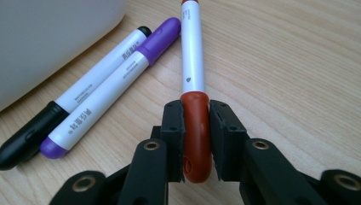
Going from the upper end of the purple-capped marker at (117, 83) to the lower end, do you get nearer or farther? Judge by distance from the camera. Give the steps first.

Ends: lower (45, 156); upper (180, 21)
Axis, upper to lower (right, down, forward): (-0.59, 0.74, -0.33)
Result: nearer

